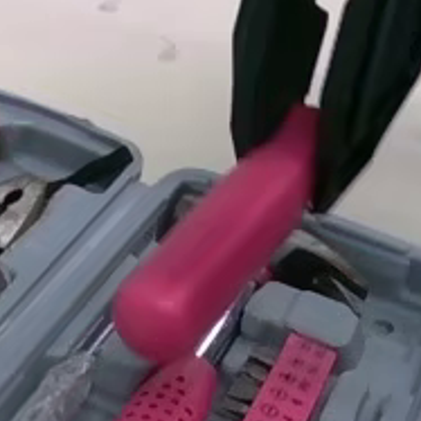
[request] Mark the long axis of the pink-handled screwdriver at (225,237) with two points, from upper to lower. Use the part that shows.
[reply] (327,119) and (129,349)
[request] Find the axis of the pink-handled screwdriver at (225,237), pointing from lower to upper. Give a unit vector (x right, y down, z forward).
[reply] x=0.48, y=-0.52, z=0.71
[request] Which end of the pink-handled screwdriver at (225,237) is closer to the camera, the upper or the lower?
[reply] Lower
